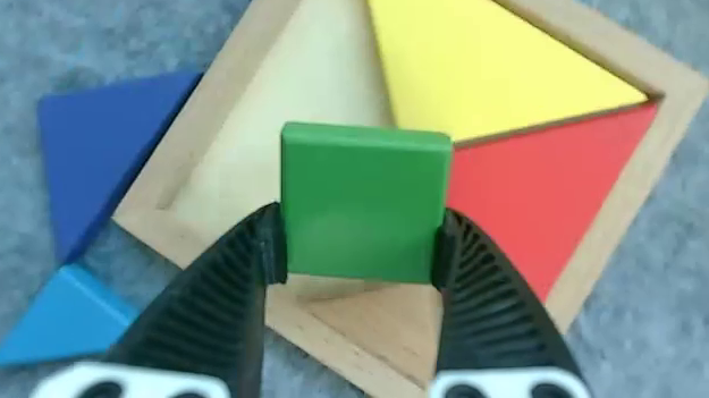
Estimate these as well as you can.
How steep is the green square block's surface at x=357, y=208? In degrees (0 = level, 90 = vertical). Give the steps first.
Normal (right, down, forward): [-0.07, 0.50, -0.87]
Up: [-0.03, 0.05, -1.00]
Result: 27°
